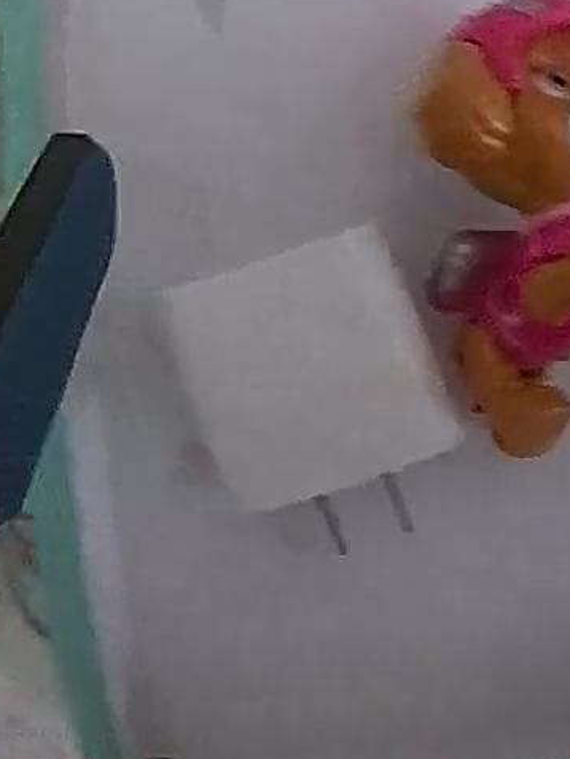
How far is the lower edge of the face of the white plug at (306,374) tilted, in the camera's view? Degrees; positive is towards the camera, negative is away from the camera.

-9

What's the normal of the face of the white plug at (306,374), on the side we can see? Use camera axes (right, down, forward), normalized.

[0.00, 0.15, -0.99]

